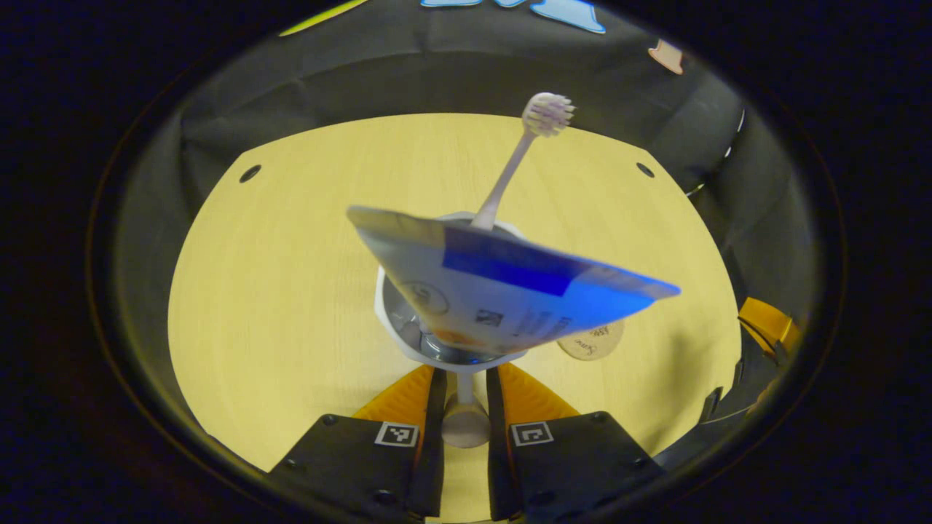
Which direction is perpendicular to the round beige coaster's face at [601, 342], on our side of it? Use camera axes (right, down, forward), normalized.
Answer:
(0.12, -0.43, -0.89)
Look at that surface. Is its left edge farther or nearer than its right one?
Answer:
nearer
